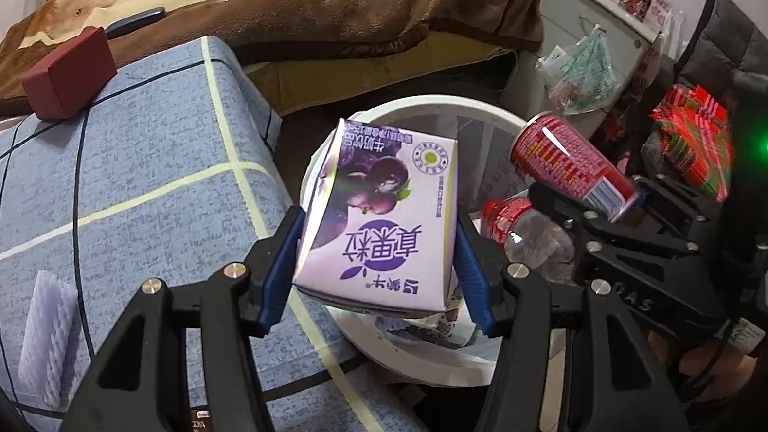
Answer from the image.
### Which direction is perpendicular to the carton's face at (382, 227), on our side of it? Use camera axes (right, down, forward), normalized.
[0.12, -0.37, -0.92]

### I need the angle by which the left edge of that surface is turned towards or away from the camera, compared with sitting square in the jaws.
5 degrees towards the camera

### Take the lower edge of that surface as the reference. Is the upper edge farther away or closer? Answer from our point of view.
farther away

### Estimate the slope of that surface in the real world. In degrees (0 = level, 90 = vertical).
5 degrees

